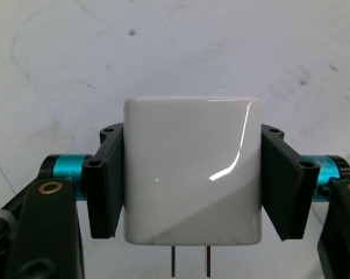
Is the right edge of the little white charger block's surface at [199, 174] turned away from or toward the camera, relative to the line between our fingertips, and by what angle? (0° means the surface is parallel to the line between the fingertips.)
Toward the camera by 2 deg.
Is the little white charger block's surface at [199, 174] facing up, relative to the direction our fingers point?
Yes.
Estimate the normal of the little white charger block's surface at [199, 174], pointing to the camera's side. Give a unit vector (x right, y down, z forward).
x=0.01, y=-0.02, z=-1.00
